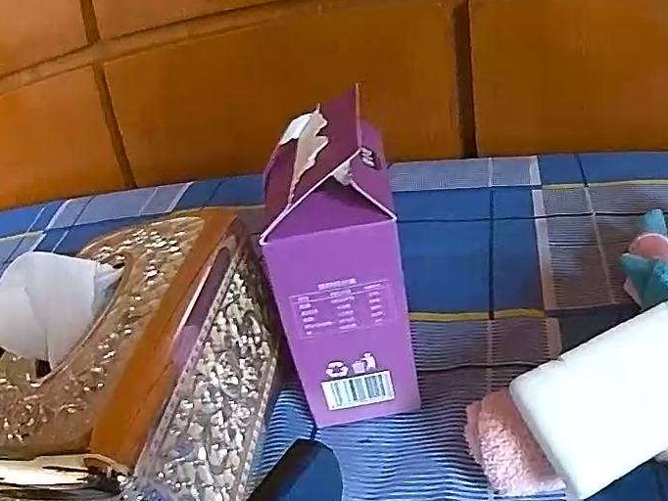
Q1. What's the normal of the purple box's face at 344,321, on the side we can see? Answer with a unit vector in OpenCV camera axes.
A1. (0.05, 0.53, -0.85)

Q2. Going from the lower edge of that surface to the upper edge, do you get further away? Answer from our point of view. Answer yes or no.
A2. No

